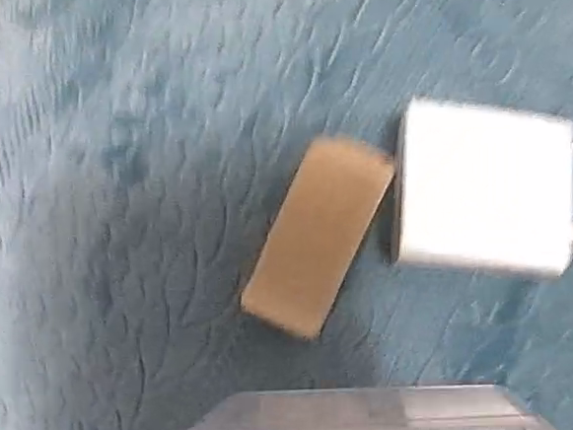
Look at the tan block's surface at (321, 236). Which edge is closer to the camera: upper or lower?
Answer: upper
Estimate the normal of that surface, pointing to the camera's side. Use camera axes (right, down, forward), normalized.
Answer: (-0.17, 0.11, -0.98)
